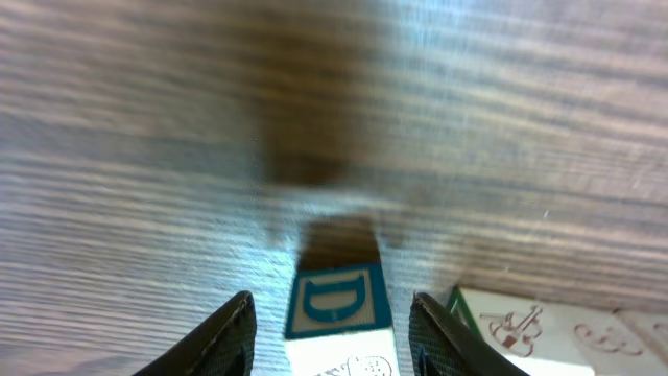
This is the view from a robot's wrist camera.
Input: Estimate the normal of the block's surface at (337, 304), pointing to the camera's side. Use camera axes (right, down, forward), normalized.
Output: x=-0.18, y=-0.89, z=-0.42
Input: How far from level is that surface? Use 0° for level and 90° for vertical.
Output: 88 deg.
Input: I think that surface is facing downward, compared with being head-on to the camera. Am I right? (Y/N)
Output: N
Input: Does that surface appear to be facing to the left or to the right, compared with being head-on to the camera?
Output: Left.
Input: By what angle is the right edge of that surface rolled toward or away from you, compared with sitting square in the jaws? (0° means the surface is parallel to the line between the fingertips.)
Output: Toward by 11 deg.
